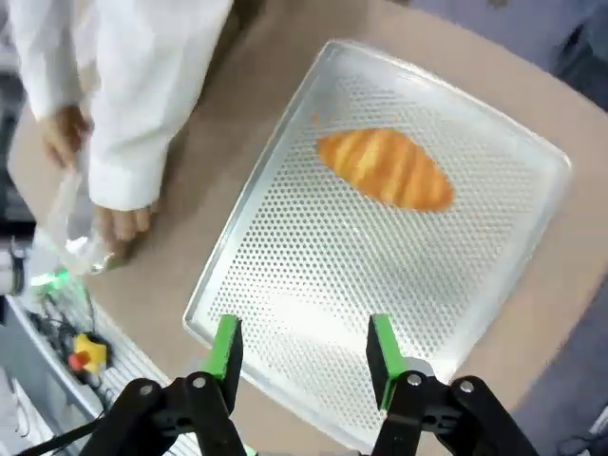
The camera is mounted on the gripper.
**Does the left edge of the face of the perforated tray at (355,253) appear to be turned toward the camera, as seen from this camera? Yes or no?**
no

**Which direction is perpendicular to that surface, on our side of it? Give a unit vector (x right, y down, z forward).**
(-0.36, -0.01, -0.93)

